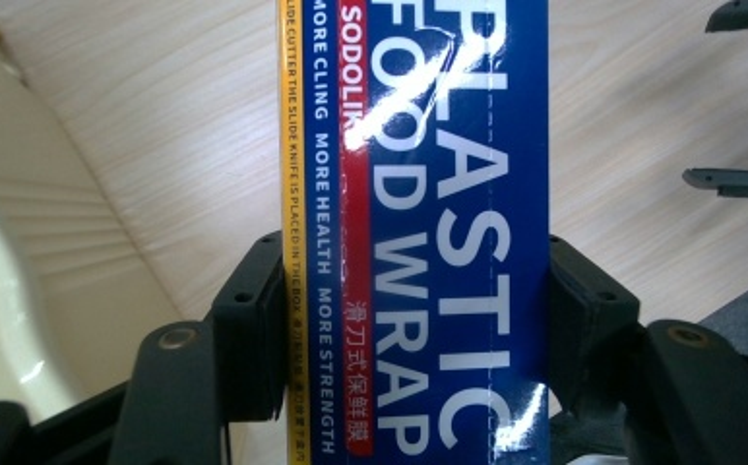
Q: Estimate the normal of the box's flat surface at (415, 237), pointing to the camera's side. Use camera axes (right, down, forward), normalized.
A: (0.05, 0.03, -1.00)
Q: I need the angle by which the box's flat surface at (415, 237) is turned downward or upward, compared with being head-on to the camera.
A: down by 3°
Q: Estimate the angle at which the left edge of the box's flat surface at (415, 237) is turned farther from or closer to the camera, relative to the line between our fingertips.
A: closer by 2°
